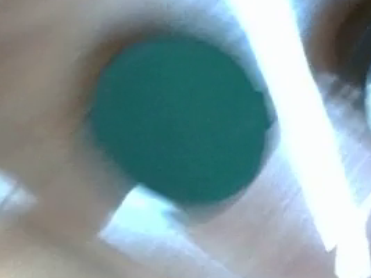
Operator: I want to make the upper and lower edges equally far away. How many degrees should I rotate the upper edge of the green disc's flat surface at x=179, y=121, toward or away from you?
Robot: Turn it 8° away from me.
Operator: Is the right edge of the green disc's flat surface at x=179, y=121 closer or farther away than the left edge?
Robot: Farther away.
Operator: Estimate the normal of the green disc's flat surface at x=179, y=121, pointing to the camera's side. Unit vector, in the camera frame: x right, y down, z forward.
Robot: [0.20, 0.15, -0.97]
